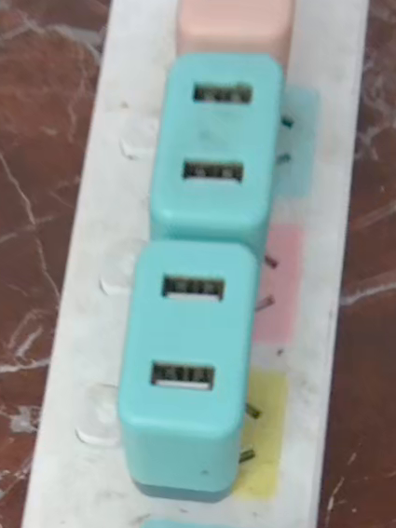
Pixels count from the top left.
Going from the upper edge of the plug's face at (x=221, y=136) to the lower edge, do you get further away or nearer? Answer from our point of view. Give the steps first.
Normal (right, down, forward): x=0.02, y=-0.56, z=-0.83
Result: nearer
